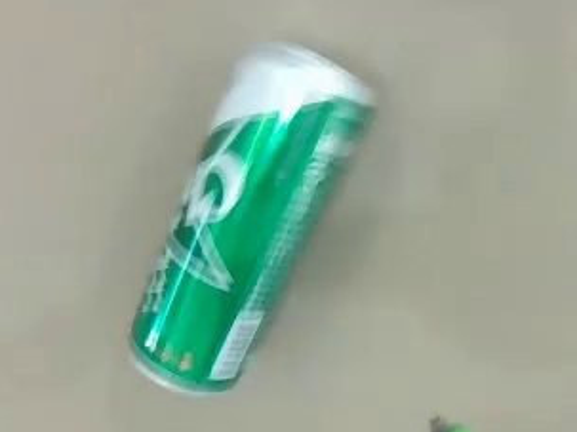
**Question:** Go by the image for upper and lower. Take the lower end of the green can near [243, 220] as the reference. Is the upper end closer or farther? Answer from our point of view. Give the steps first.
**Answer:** Ends: upper [316, 54]; lower [172, 387]
Axis, lower to upper (right, down, forward): (0.40, -0.88, -0.24)
Result: Closer

